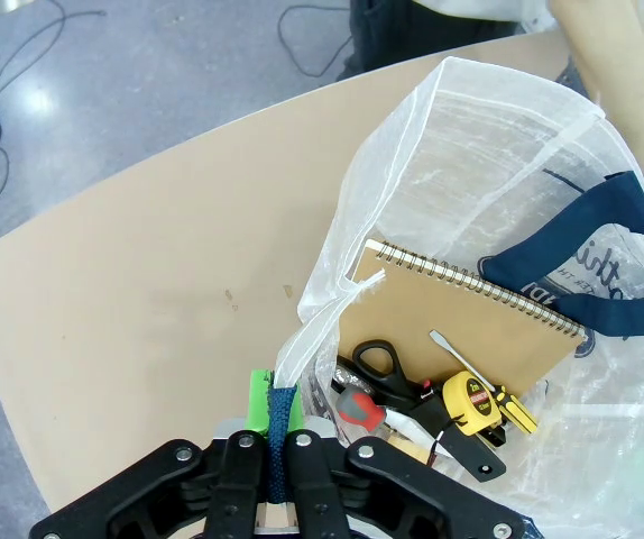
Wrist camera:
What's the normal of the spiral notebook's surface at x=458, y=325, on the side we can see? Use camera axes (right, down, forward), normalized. x=-0.23, y=0.51, z=-0.83
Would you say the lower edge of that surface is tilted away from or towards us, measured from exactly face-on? away
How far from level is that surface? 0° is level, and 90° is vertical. 42°
